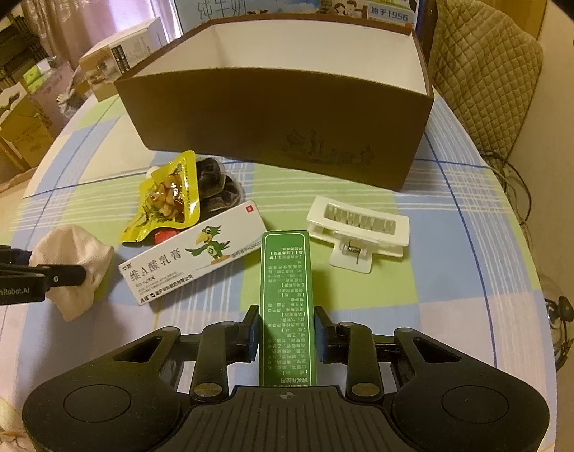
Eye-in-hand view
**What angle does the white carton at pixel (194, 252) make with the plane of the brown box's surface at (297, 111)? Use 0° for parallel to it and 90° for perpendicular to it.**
47 degrees

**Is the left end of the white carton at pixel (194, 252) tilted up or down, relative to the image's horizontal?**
down

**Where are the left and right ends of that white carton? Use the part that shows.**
(128, 287) and (262, 218)

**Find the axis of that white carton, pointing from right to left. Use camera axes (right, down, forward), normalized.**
[-0.88, 0.43, -0.21]

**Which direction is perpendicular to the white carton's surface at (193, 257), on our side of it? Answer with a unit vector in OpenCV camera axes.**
[0.25, 0.04, -0.97]

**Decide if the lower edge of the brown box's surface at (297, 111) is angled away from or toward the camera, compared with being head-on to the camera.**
away from the camera

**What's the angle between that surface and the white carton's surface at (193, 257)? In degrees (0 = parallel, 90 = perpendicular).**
65 degrees

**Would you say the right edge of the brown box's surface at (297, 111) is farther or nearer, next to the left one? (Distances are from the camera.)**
nearer

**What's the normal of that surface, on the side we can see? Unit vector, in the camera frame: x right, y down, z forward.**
[-0.31, 0.81, -0.49]

